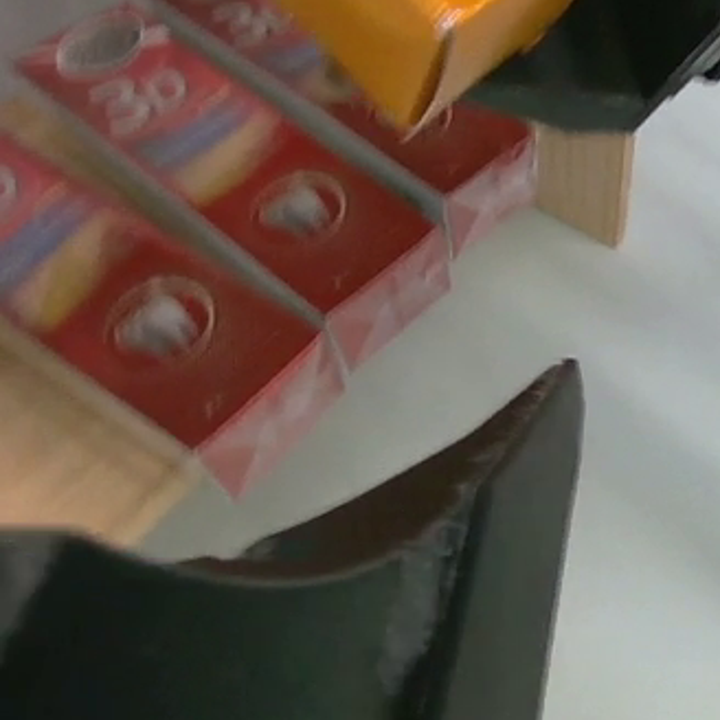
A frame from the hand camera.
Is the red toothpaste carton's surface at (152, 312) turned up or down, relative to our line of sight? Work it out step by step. Normal (right, down, forward): [-0.19, -0.50, -0.84]
Result: Up.
